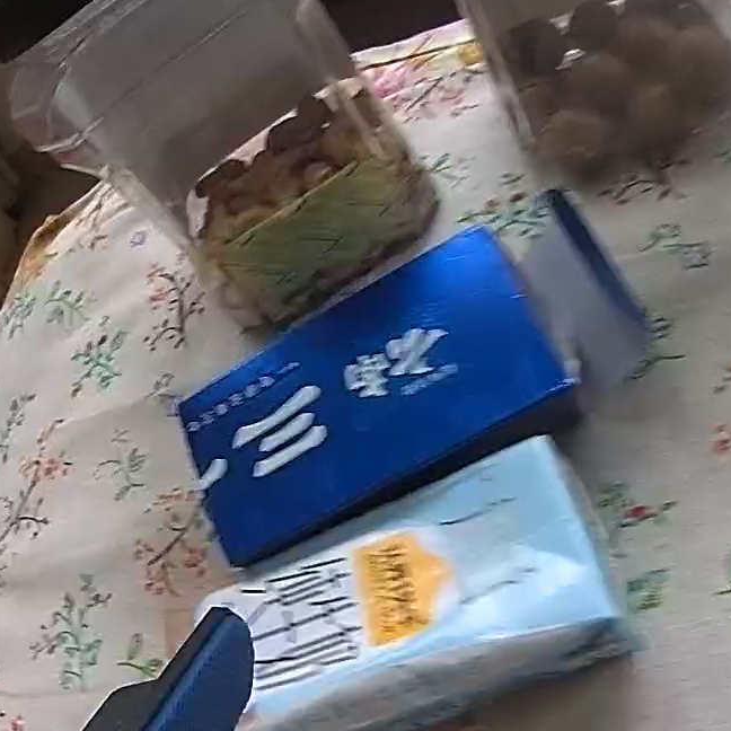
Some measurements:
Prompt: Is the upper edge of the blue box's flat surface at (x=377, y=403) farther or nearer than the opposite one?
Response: Farther.

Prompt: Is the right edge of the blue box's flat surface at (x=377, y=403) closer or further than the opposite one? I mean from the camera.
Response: Closer.

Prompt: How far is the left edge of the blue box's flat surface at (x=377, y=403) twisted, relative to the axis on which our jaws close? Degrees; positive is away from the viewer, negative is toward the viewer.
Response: 14

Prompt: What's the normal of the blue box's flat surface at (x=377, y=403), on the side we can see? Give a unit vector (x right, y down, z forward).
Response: (-0.41, -0.37, -0.83)

